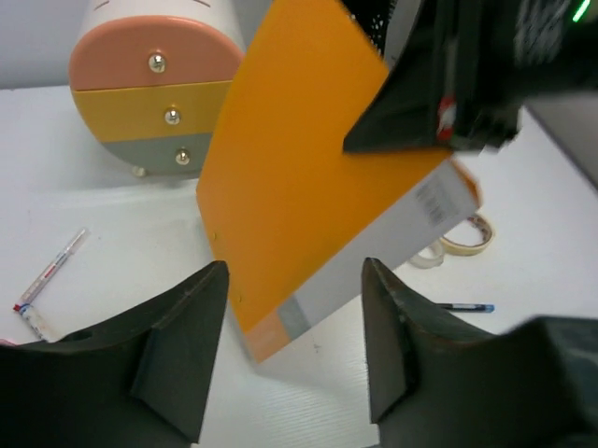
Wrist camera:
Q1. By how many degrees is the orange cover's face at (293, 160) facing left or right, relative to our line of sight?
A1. Left by 47°

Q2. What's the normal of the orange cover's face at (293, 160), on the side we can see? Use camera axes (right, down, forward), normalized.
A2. x=-0.72, y=0.08, z=-0.69

